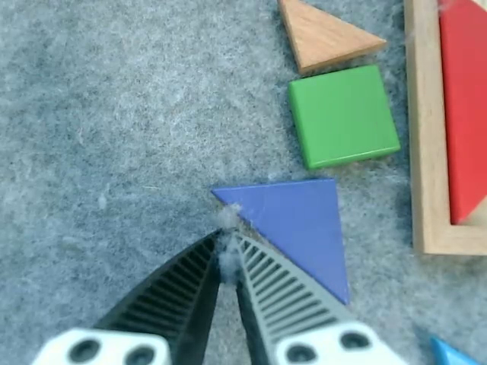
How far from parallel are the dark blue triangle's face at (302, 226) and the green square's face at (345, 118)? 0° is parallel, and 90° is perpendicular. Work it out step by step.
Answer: Normal (right, down, forward): (-0.06, -0.14, -0.99)
Other normal: (-0.04, -0.13, -0.99)
Result: 2°
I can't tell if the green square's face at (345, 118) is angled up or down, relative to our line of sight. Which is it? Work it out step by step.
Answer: Normal (right, down, forward): (-0.04, -0.13, -0.99)
Result: up
